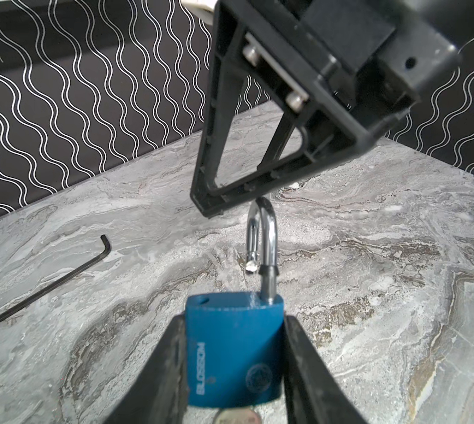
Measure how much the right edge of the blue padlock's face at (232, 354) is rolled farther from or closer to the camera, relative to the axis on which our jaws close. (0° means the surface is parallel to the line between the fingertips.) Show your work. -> Normal (right, down, forward): (0.02, -0.05, -1.00)
Line between the fingertips: (1.00, 0.00, 0.01)
Result: farther from the camera by 1 deg
